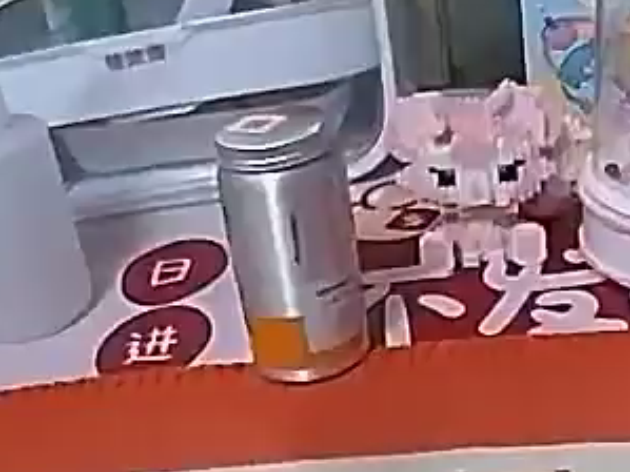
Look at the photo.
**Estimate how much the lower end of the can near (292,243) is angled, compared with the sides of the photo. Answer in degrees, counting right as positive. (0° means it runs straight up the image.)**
10

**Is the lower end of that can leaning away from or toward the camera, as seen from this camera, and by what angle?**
22° away from the camera

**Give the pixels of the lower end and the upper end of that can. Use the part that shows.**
(317,380) and (269,106)

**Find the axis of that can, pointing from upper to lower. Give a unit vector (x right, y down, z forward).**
[0.16, 0.92, 0.37]

